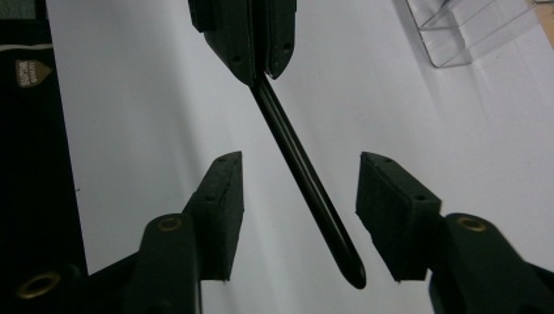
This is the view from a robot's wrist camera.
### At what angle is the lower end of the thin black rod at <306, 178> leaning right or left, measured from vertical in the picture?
27° right.

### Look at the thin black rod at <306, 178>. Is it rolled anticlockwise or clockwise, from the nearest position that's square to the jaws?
Anticlockwise.

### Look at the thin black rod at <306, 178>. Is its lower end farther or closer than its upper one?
Closer.

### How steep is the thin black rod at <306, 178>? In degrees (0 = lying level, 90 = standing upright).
8°.

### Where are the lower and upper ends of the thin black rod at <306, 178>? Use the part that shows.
<361, 288> and <256, 77>

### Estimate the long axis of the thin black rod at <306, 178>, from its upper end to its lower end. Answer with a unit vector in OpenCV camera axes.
x=0.42, y=0.87, z=-0.24

